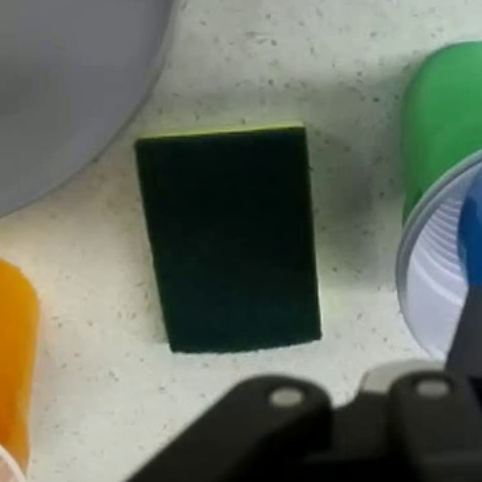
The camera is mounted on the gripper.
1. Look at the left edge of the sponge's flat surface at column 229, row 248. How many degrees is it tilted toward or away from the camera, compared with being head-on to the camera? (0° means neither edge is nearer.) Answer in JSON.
{"direction": "away", "degrees": 3}
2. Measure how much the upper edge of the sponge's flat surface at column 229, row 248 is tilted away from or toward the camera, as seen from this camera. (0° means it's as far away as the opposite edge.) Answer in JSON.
{"direction": "toward", "degrees": 30}
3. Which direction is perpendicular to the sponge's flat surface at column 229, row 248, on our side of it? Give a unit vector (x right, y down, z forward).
x=-0.03, y=0.49, z=-0.87
